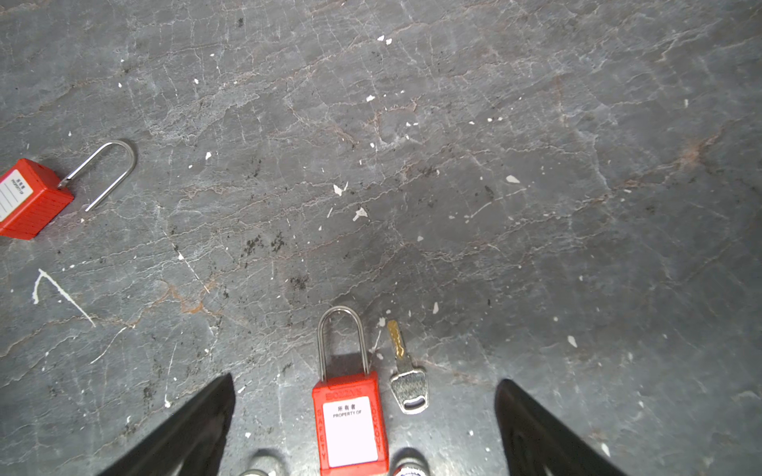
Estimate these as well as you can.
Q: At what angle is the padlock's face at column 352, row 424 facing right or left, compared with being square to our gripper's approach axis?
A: left by 8 degrees
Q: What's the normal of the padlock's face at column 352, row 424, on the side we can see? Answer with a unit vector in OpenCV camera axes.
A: [-0.04, -0.19, -0.98]
